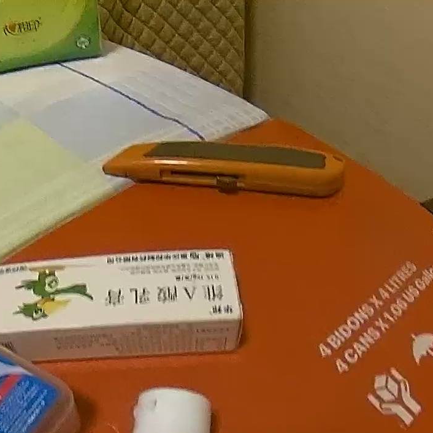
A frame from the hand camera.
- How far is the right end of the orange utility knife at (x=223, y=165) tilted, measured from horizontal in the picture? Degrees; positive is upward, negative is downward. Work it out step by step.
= Ends: right (x=343, y=180); left (x=103, y=162)
Result: -4
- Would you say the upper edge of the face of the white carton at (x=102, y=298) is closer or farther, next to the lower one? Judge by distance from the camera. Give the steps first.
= Normal (right, down, forward): x=0.06, y=-0.75, z=-0.66
Result: Farther
